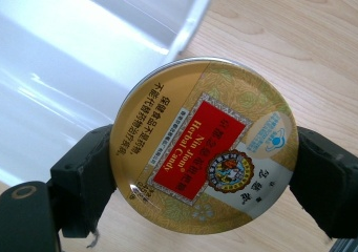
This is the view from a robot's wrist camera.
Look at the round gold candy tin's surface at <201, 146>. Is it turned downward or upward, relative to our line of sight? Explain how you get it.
Normal (right, down, forward): [0.00, 0.30, -0.95]
Result: Down
